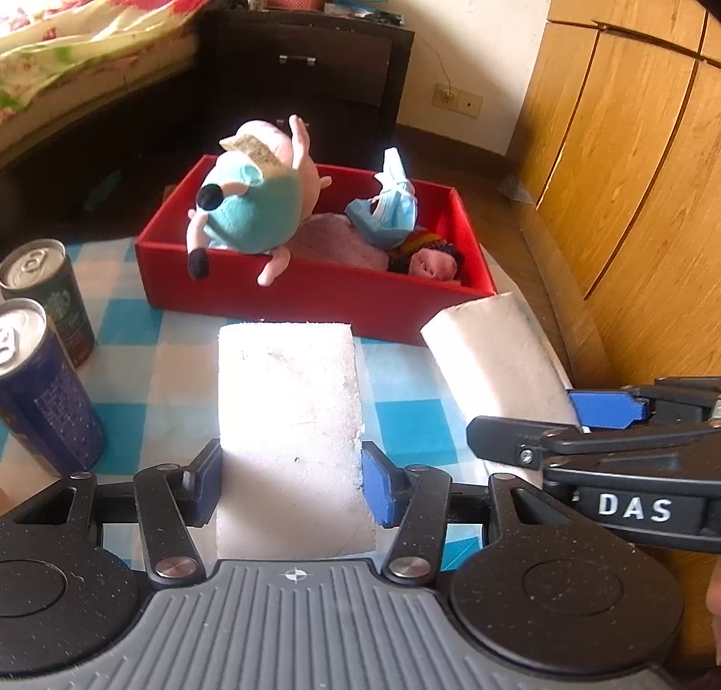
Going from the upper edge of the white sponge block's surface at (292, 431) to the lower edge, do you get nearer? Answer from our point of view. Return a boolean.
True

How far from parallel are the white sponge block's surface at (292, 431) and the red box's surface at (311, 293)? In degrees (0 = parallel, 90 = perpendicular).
76 degrees

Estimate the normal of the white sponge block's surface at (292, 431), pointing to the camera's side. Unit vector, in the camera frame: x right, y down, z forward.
[0.22, -0.44, -0.87]

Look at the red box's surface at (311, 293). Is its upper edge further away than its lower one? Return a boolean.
False

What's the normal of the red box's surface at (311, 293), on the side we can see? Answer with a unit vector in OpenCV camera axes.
[-0.02, 0.75, -0.66]

